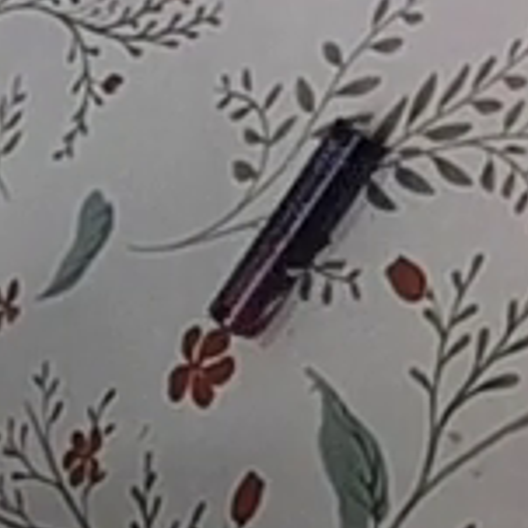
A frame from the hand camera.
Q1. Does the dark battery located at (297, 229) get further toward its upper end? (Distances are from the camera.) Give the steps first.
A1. Ends: upper (369, 129); lower (225, 329)
Axis, lower to upper (right, down, forward): (0.57, -0.79, -0.23)
Result: No

